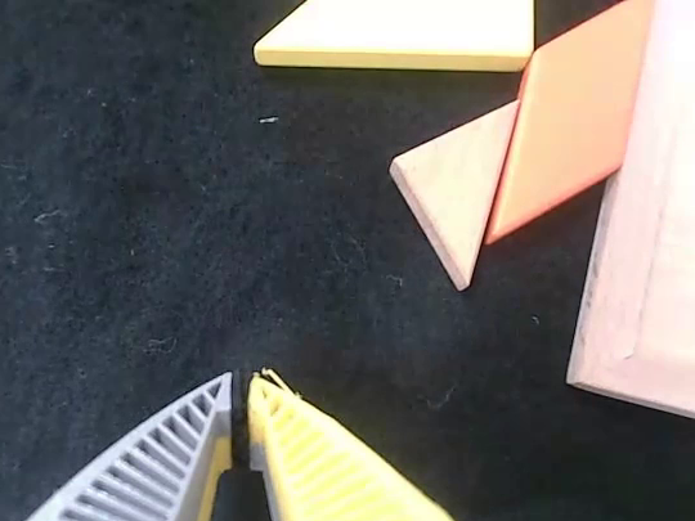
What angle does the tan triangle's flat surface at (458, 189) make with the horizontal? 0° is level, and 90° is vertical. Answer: 2°
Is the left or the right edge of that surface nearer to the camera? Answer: Left
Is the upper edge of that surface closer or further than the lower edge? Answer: Further
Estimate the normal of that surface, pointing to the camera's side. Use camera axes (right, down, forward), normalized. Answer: (0.09, -0.23, -0.97)
